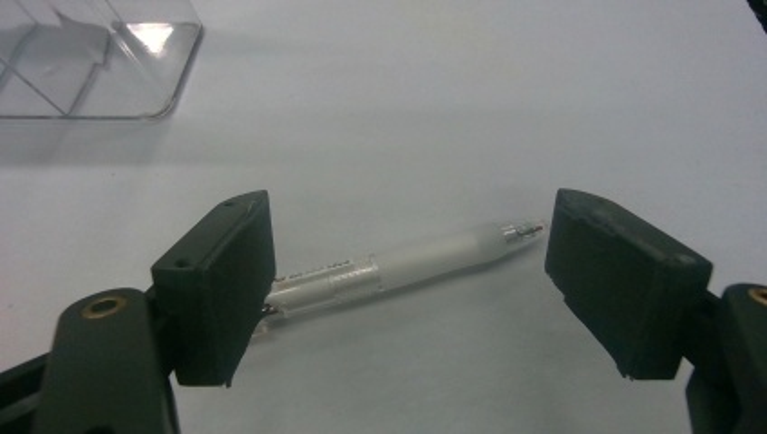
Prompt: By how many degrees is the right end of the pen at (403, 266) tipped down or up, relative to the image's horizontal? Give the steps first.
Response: Ends: right (546, 226); left (261, 305)
Result: 15 deg up

